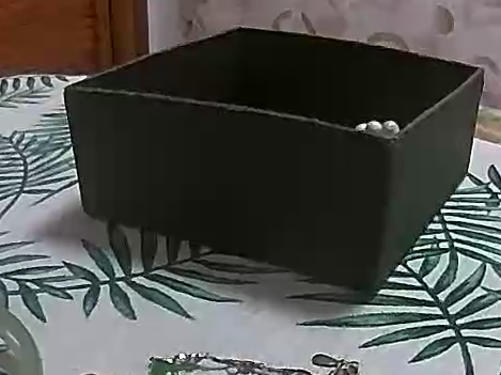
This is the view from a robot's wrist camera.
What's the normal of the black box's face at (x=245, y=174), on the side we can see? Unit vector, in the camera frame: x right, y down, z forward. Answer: x=-0.50, y=0.38, z=-0.78
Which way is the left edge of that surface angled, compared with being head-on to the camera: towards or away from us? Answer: Away
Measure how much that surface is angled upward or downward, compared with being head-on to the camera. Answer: Down by 25 degrees
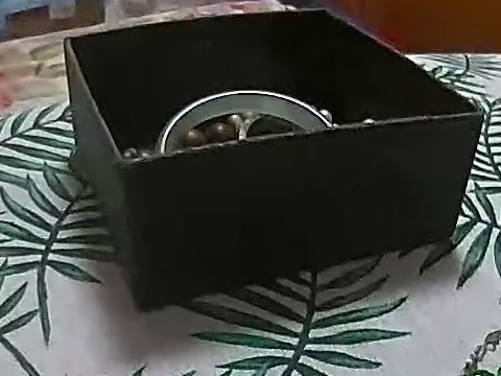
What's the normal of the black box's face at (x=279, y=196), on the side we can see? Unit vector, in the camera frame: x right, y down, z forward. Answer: x=0.37, y=0.51, z=-0.78
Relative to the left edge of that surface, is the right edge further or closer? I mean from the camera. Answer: Further
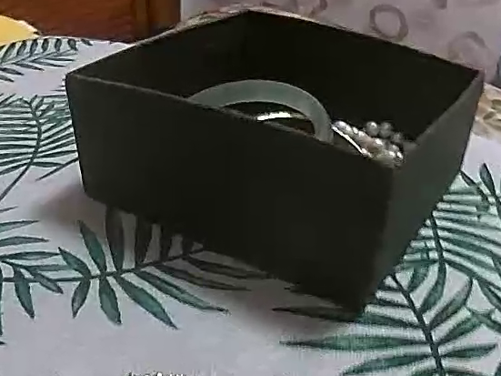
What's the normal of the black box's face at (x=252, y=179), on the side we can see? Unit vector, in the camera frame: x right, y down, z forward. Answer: x=-0.54, y=0.44, z=-0.72
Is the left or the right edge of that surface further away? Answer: Left
